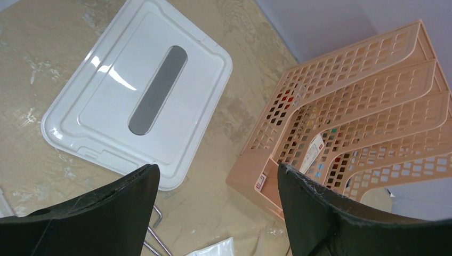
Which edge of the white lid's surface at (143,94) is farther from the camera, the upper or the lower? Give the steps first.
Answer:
Normal (right, down, forward): x=0.54, y=-0.10, z=-0.84
Result: Upper.
